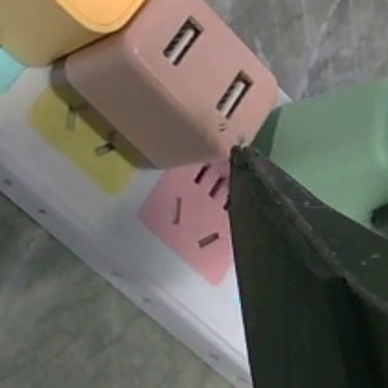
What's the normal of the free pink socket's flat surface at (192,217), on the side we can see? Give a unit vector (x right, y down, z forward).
[0.54, -0.03, -0.84]

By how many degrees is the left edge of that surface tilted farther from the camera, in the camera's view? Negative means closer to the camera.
-33

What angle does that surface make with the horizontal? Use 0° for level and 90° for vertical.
1 degree.

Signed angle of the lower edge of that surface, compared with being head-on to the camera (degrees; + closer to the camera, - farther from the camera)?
0

